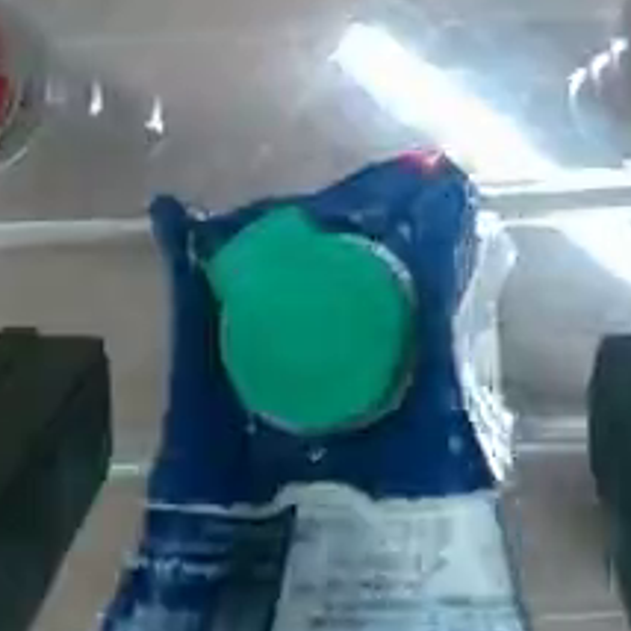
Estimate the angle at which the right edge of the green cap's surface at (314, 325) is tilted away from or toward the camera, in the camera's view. toward by 6 deg
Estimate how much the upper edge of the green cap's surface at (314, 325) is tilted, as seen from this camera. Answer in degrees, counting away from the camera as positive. 3
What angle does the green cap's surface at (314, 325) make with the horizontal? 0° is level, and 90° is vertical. 10 deg
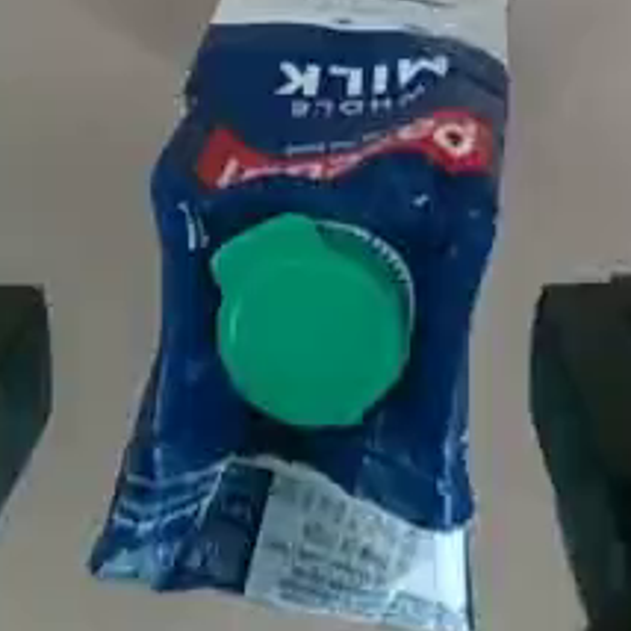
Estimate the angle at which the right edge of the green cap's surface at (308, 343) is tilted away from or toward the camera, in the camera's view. toward by 5 deg
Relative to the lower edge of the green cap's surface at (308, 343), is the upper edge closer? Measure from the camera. yes
